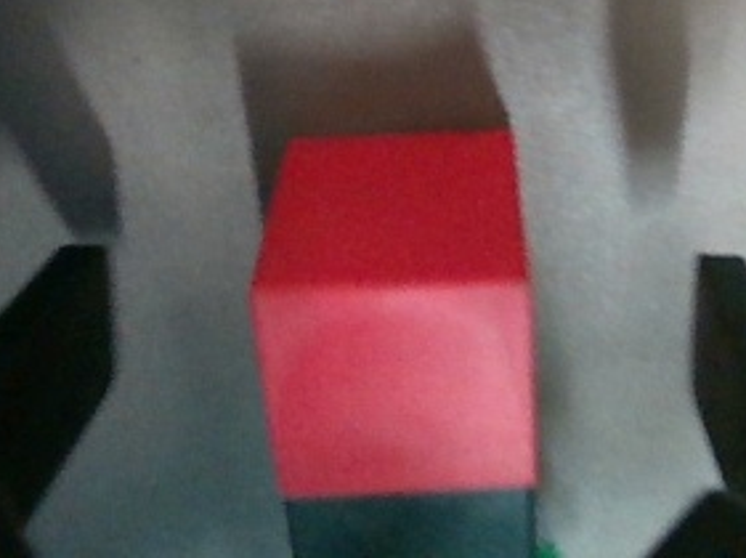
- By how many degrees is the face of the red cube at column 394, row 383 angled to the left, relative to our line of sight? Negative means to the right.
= 2
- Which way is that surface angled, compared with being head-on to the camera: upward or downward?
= down
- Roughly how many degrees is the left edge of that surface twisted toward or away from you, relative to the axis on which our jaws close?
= toward by 2°
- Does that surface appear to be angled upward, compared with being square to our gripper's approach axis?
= no
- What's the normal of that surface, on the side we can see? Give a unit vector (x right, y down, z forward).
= x=-0.04, y=0.57, z=-0.82
